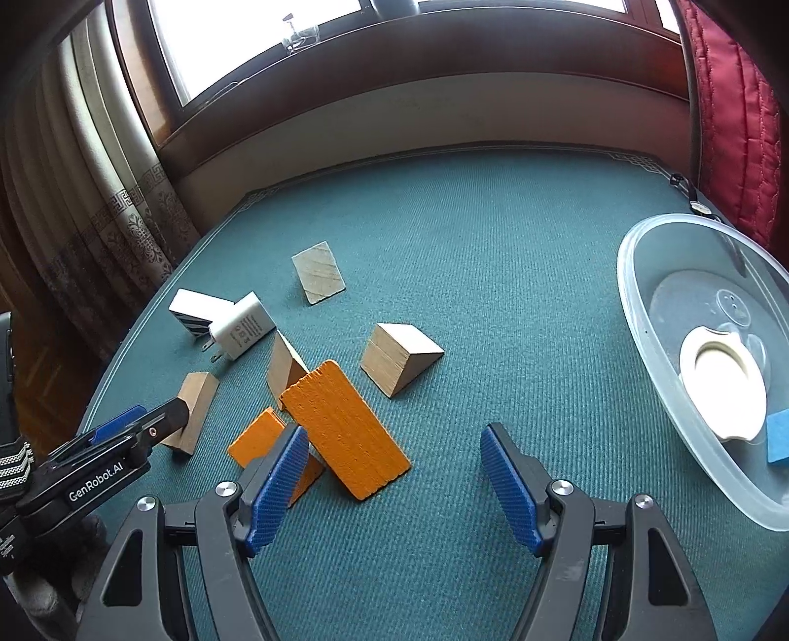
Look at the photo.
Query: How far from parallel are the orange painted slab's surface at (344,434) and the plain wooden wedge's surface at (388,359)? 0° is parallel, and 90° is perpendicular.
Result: 58 deg
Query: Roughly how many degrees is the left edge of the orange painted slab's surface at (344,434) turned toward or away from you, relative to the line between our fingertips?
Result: Toward by 14 deg
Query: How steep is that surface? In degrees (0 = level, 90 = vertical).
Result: 42 deg
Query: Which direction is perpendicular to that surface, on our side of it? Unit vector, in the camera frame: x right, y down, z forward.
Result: (0.23, -0.20, -0.95)
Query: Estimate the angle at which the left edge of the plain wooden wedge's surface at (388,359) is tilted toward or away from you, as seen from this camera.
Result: Away by 46 deg
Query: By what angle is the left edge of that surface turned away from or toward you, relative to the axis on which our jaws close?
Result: Away by 45 deg
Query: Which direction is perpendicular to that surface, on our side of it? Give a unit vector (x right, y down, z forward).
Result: (-0.71, -0.08, -0.70)
